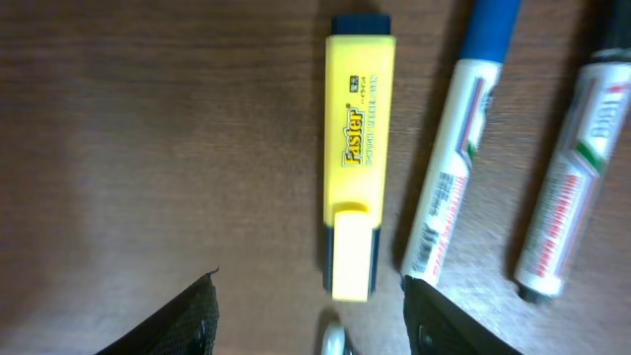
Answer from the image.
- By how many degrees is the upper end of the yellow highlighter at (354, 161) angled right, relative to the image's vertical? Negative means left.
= 3
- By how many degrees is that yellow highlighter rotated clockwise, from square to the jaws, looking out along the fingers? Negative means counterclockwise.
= 1
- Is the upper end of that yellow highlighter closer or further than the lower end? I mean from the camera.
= Closer.
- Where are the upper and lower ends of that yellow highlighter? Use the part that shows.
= (363, 15) and (346, 300)
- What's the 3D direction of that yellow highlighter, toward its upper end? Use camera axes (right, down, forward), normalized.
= (0.03, -0.97, -0.25)
